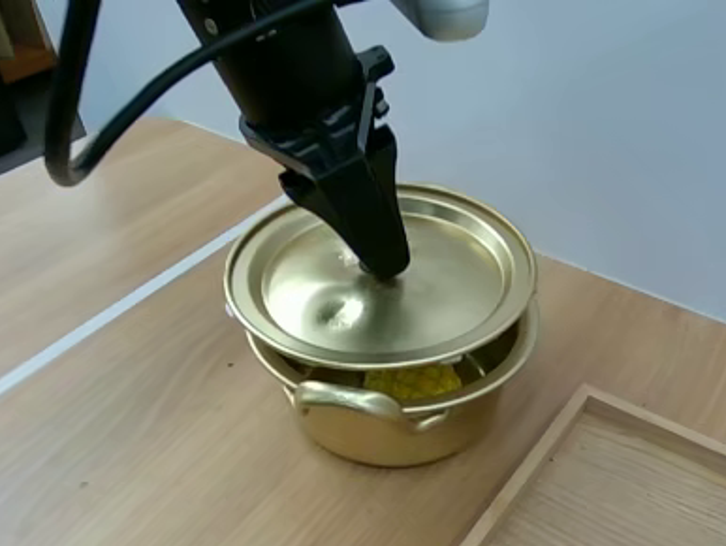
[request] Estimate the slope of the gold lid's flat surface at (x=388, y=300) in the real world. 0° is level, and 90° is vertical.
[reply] 1 degree
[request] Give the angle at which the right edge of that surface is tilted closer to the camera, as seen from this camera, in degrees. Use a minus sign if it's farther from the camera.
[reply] 2
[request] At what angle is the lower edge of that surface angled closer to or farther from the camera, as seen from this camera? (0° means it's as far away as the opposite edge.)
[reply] 52 degrees closer
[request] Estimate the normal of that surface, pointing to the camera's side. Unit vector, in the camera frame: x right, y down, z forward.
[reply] [-0.04, -0.81, -0.59]
